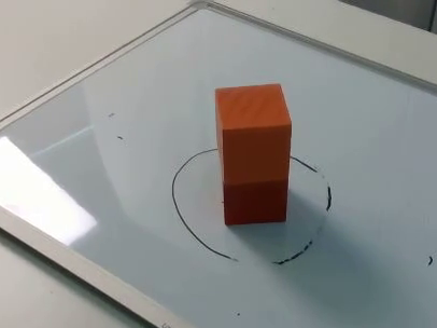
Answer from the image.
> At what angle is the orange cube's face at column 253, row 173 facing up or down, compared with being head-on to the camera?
Down by 44 degrees.
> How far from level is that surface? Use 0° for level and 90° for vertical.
86 degrees.
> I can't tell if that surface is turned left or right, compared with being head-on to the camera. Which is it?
Right.
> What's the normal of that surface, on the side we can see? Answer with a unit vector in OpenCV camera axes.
x=0.07, y=0.68, z=-0.73
